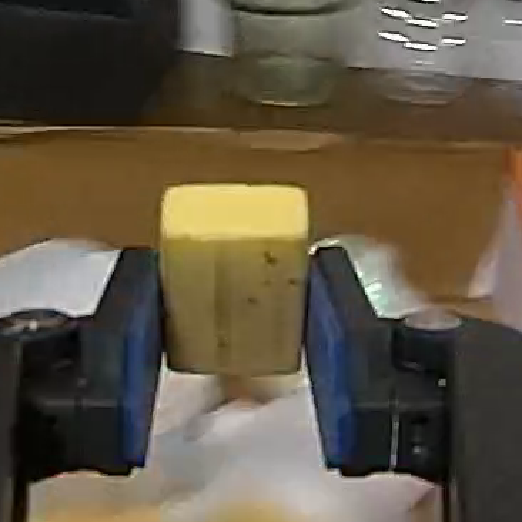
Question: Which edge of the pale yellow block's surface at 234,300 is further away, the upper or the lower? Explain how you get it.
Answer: Normal (right, down, forward): x=0.05, y=0.45, z=-0.89
Result: lower

